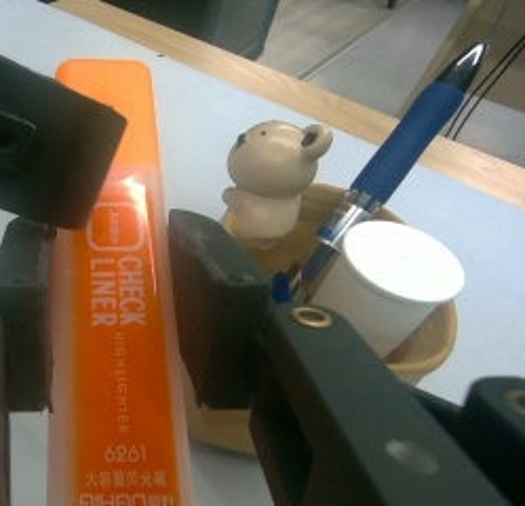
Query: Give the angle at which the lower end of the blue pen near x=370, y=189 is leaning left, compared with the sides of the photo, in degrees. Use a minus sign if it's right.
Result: 38
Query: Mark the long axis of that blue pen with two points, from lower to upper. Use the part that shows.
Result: x=282, y=302 and x=485, y=43
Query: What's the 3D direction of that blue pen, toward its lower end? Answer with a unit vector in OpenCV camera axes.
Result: x=-0.57, y=0.82, z=0.02
